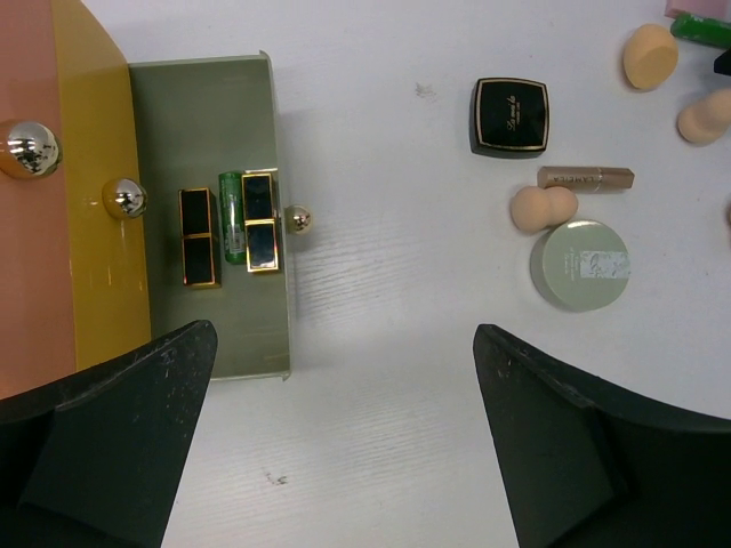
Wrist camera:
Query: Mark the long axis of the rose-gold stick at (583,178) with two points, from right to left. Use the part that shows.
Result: (633,181) and (537,175)
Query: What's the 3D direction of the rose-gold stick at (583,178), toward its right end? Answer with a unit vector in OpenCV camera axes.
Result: [1.00, 0.05, 0.04]
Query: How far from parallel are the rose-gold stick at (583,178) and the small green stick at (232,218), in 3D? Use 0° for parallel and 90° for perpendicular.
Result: 82 degrees
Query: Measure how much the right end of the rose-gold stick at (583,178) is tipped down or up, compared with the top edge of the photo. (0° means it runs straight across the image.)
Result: down by 4 degrees
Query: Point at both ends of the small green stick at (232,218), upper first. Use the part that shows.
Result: (229,171) and (236,264)
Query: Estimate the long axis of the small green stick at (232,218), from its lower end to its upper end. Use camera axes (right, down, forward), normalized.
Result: [-0.08, -1.00, 0.03]
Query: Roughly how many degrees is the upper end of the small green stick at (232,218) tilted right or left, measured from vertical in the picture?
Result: left by 4 degrees
